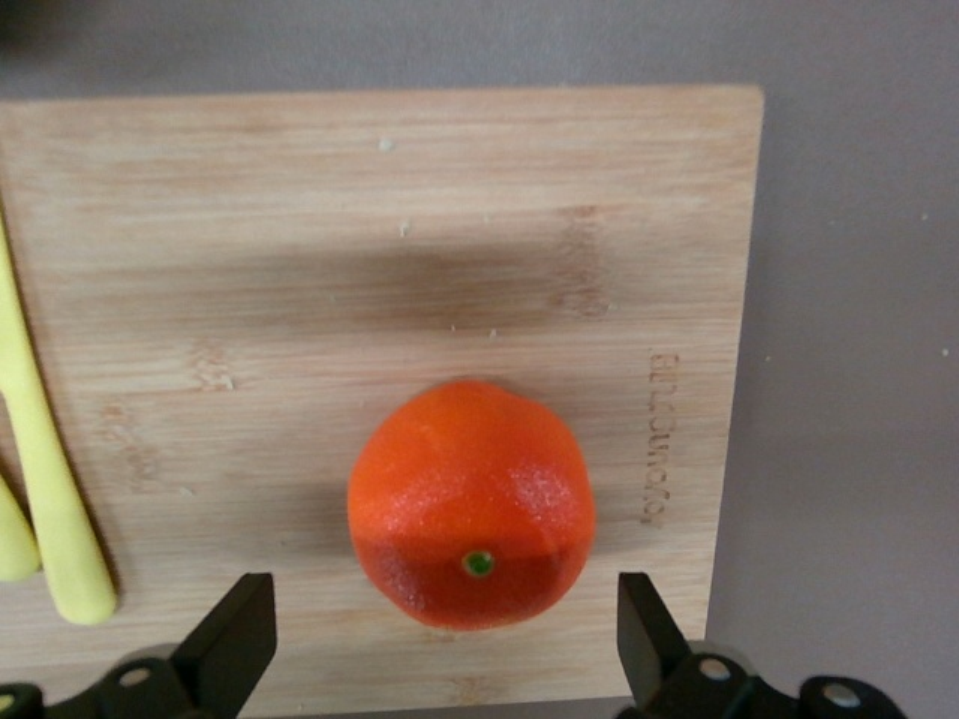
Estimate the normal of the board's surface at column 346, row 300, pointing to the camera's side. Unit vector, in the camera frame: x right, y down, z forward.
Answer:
[0.03, 0.30, -0.95]
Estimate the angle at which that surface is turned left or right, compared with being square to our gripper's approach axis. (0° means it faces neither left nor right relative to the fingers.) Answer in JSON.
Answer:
{"direction": "right", "degrees": 2}
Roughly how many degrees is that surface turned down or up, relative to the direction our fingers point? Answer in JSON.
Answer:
{"direction": "down", "degrees": 13}
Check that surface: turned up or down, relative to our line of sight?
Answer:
Down
